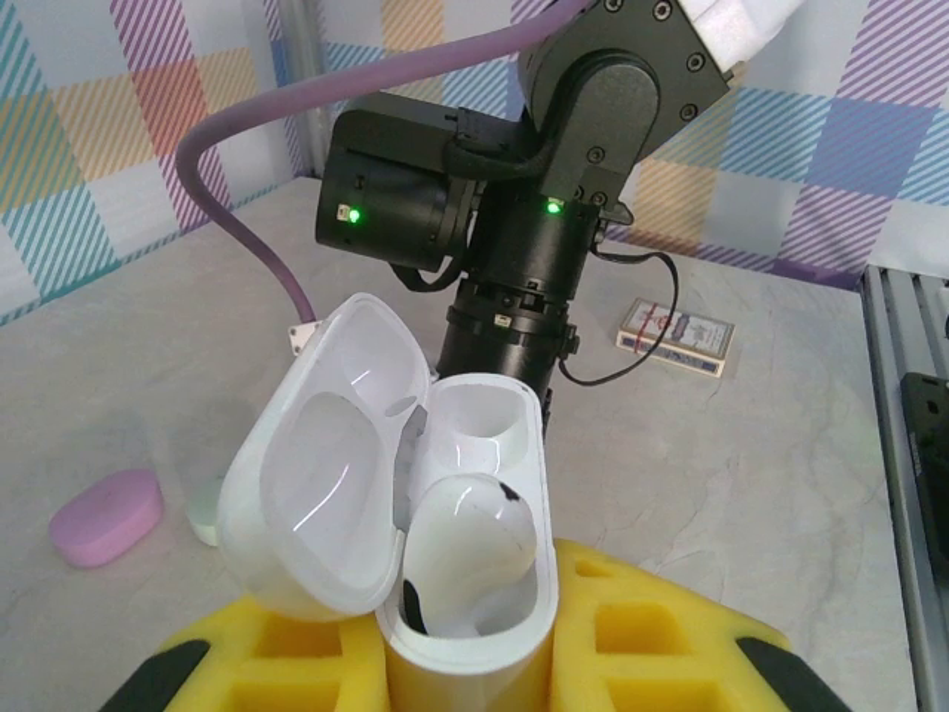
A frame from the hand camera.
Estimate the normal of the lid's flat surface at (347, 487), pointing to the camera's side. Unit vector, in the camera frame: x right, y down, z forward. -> (0.76, -0.56, -0.34)
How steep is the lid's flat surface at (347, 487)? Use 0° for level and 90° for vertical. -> 48°
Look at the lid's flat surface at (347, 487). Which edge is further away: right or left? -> right
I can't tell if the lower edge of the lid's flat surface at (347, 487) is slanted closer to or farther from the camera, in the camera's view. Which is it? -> closer
